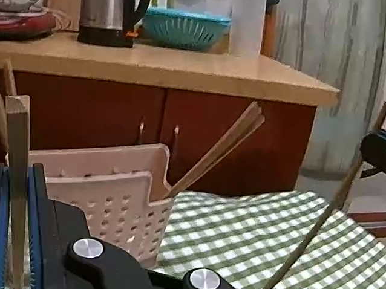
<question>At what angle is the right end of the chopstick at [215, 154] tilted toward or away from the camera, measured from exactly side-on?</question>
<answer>toward by 14°</answer>
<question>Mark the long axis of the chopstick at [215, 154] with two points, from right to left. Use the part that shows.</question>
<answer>[262, 108] and [166, 198]</answer>
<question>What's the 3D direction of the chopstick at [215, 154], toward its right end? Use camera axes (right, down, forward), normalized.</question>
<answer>x=0.71, y=-0.66, z=-0.26</answer>
